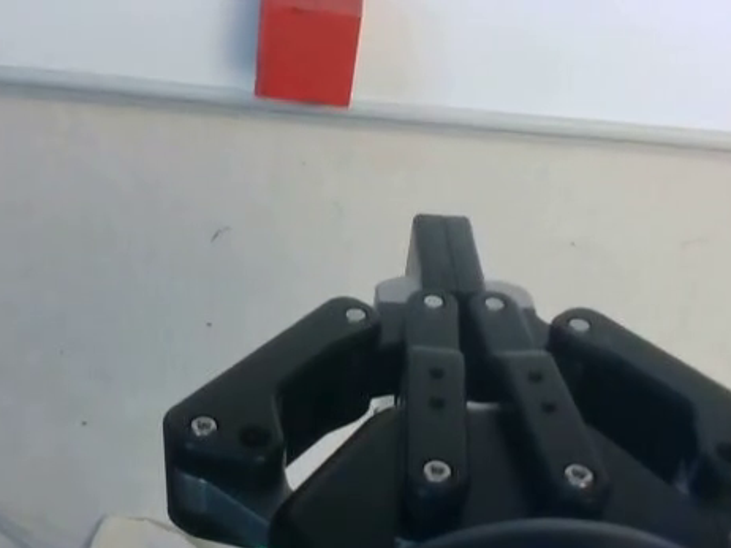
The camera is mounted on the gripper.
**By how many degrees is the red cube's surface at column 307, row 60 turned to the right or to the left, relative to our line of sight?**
Left by 4°.

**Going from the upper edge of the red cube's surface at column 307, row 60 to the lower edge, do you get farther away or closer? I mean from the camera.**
Farther away.

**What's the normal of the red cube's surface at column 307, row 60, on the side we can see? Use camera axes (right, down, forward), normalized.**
(-0.02, 0.61, -0.79)

